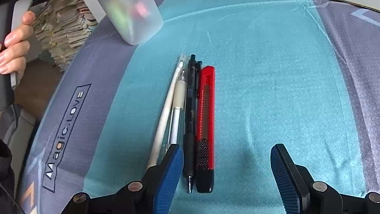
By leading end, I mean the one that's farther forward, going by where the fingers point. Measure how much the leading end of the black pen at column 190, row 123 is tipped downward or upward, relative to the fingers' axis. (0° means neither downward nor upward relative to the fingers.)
40° upward
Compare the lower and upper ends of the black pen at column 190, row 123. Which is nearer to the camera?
The lower end
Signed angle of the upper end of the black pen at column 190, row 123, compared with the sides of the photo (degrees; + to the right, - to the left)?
2
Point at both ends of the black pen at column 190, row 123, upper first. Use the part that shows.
column 193, row 54 and column 189, row 193
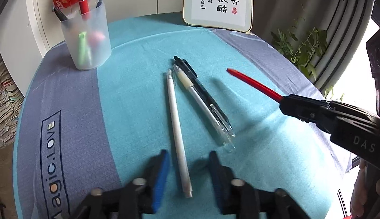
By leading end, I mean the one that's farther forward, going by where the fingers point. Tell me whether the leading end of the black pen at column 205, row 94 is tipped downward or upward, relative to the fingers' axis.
Upward
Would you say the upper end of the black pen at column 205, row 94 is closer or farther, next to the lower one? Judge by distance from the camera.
Farther
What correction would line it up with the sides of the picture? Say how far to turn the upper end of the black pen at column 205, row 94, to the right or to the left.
Turn it 36° to the right
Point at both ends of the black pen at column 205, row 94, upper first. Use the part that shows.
column 175, row 55 and column 233, row 136
